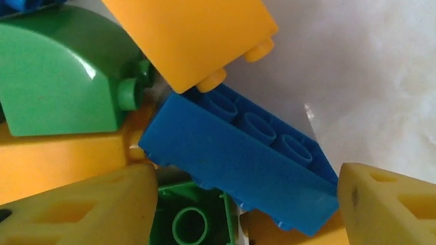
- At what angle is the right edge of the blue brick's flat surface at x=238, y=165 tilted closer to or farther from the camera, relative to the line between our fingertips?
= farther by 6°
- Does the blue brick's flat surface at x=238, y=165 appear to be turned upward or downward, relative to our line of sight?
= down
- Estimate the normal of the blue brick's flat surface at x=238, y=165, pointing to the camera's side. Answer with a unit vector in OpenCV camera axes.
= [0.03, 0.40, -0.91]
